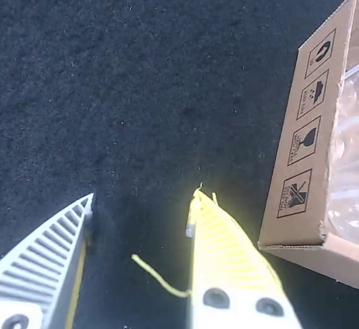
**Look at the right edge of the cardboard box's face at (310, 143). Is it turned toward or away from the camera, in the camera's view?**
Toward.

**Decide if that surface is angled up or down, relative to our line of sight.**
Up.

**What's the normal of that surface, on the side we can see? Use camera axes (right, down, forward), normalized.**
(-0.92, -0.36, -0.16)

